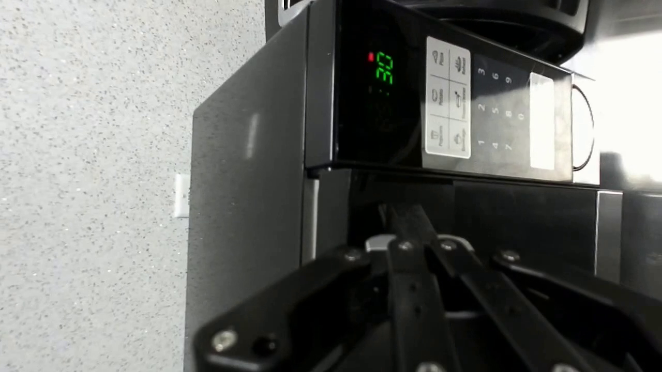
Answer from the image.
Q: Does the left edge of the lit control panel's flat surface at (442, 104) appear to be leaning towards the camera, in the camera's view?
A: yes
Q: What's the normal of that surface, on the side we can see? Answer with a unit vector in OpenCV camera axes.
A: x=0.47, y=-0.04, z=-0.88
